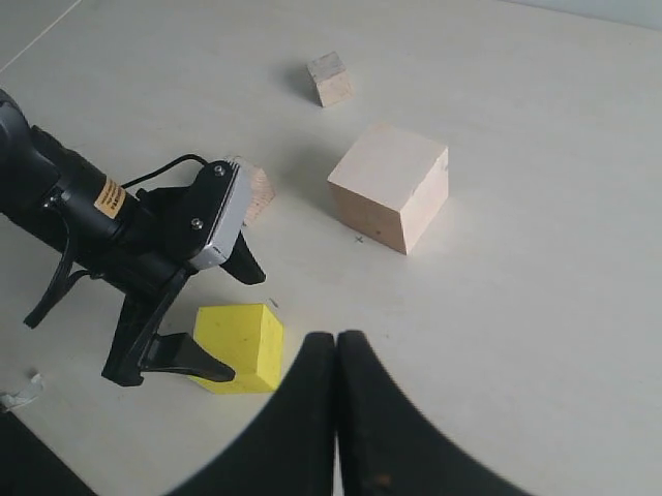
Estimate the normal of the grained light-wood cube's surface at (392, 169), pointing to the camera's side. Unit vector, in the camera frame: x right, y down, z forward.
[-0.21, -0.48, -0.85]

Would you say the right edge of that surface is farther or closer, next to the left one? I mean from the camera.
closer

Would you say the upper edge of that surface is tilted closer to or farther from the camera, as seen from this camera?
farther

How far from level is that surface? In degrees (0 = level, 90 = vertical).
1°

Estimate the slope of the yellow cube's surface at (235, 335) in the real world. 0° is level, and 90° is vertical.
1°

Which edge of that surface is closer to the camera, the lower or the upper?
lower

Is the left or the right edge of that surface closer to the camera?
right

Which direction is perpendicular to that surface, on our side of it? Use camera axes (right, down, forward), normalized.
[-0.20, -0.48, -0.85]

